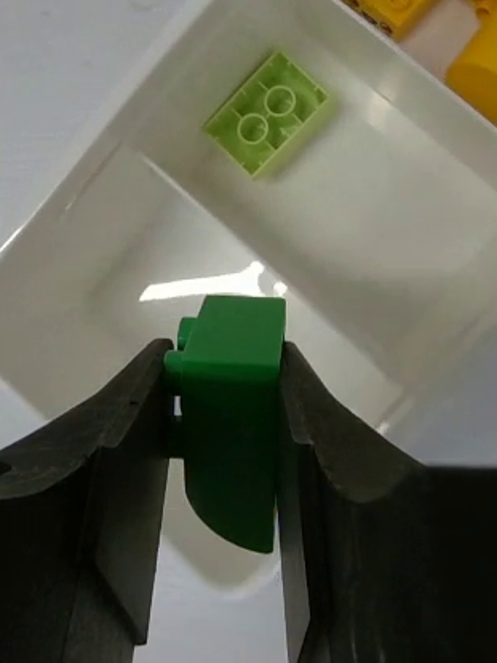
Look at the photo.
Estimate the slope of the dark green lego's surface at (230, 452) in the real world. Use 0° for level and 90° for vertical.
23 deg

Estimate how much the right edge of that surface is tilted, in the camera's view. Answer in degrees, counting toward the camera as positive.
7

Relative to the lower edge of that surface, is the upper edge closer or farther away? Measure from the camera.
closer

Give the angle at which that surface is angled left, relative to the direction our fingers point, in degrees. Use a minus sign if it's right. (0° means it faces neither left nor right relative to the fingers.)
4

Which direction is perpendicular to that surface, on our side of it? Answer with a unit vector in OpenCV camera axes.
x=-0.07, y=0.47, z=-0.88

